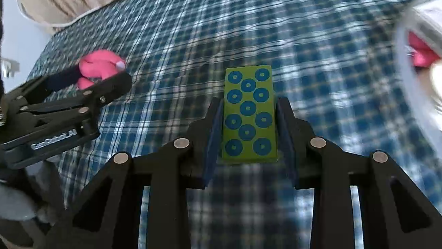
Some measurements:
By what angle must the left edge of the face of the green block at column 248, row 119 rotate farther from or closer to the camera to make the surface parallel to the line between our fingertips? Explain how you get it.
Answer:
Normal (right, down, forward): x=-0.22, y=-0.25, z=-0.94
Line between the fingertips: x=0.99, y=0.03, z=-0.14
Result: turn it 5 deg closer to the camera
